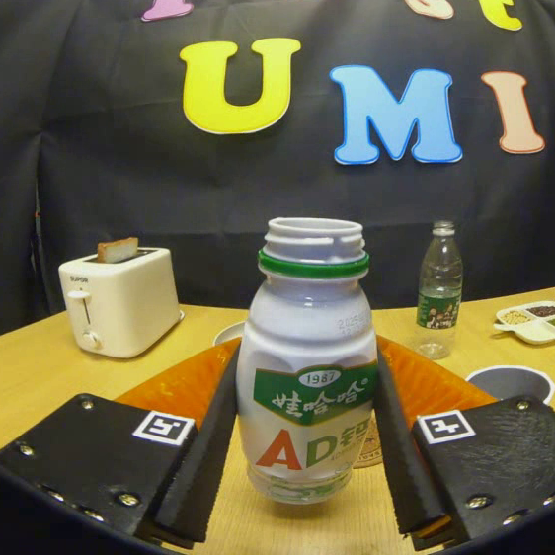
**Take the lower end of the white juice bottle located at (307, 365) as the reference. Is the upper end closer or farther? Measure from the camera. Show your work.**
Ends: upper (311, 218); lower (302, 503)
Axis, lower to upper (right, down, forward): (0.03, -0.99, -0.13)
Result: Closer.

